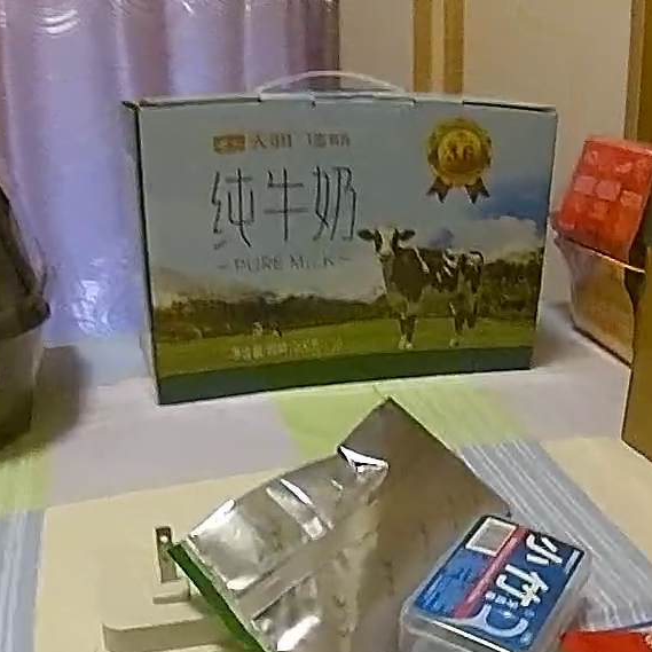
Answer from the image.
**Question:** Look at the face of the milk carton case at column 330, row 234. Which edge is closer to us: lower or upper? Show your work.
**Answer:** Normal (right, down, forward): (0.30, 0.29, -0.91)
Result: The upper edge

